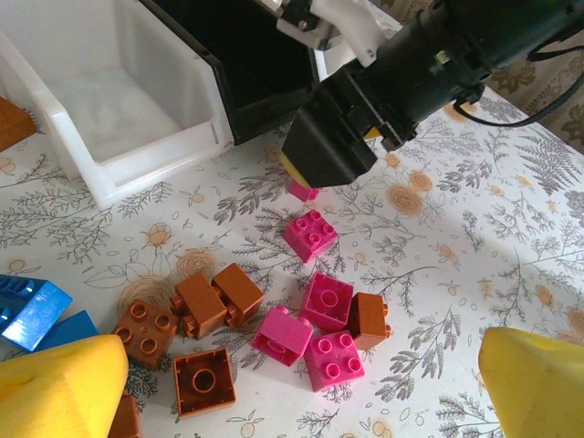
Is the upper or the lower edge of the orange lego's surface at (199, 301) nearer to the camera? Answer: Lower
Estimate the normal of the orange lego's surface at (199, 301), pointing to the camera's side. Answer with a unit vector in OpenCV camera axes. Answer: x=0.25, y=-0.57, z=-0.78
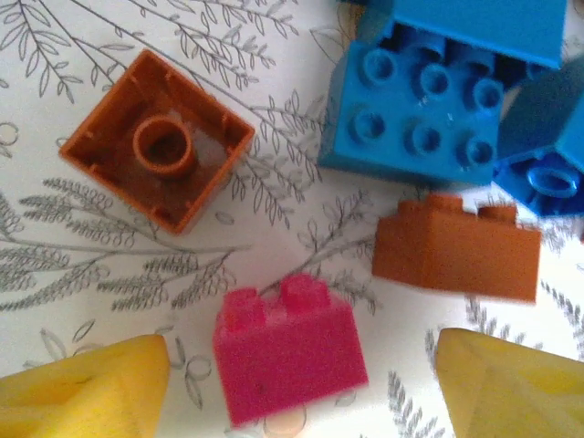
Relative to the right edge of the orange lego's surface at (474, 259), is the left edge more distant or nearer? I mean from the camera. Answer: Nearer
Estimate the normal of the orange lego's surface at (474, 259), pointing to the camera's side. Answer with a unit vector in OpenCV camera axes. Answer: x=0.16, y=-0.08, z=-0.98
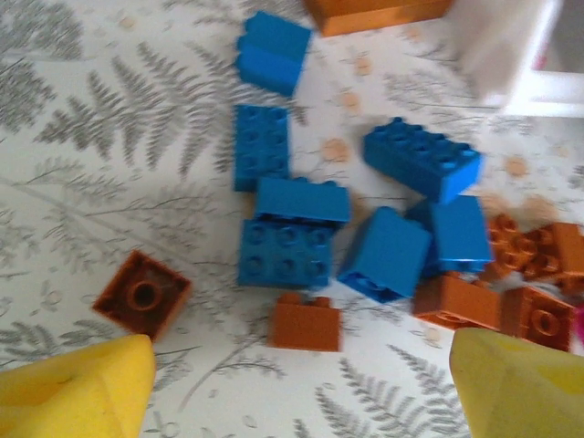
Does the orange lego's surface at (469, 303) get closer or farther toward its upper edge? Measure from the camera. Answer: Farther
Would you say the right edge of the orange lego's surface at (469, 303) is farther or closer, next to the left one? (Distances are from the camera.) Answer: Farther
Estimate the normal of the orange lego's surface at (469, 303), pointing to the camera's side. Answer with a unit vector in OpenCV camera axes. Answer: x=0.17, y=-0.33, z=-0.93
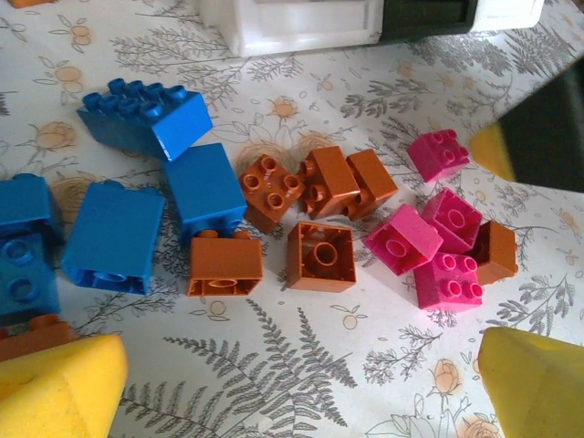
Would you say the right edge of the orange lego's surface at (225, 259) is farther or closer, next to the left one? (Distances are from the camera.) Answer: Farther
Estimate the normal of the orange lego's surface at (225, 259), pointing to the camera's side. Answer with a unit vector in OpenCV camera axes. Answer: x=0.31, y=-0.41, z=-0.86
